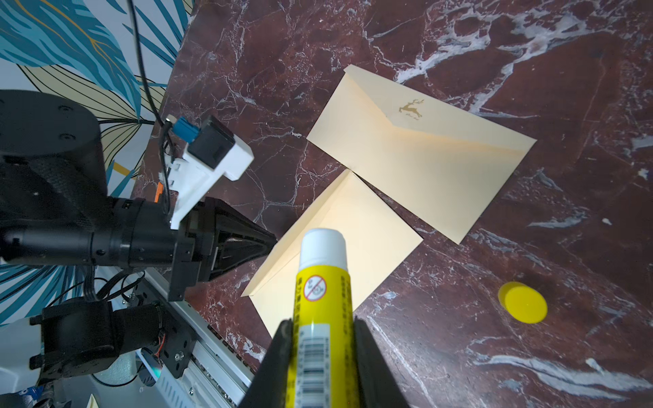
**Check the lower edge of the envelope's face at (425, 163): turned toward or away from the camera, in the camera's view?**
Toward.

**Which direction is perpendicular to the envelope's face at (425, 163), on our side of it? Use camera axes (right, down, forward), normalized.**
[-0.45, -0.15, -0.88]

